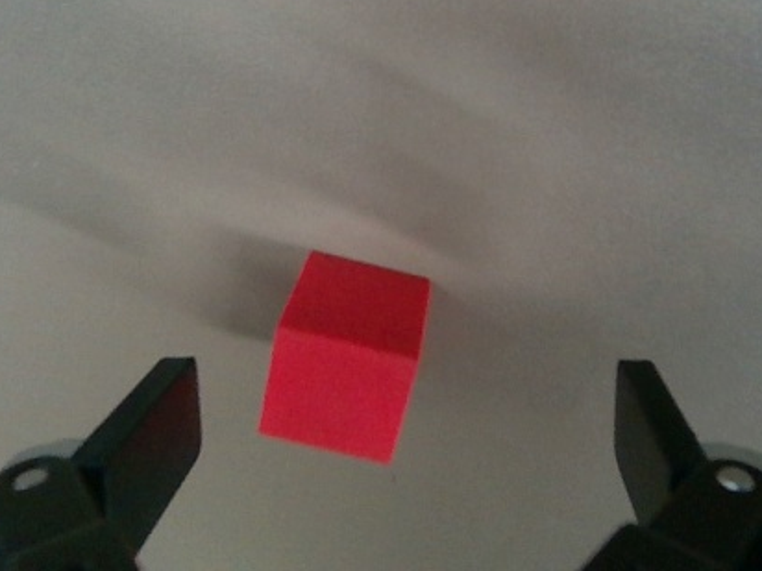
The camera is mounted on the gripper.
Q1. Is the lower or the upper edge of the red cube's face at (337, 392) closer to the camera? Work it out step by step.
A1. Normal (right, down, forward): [-0.15, 0.50, -0.85]
Result: The upper edge.

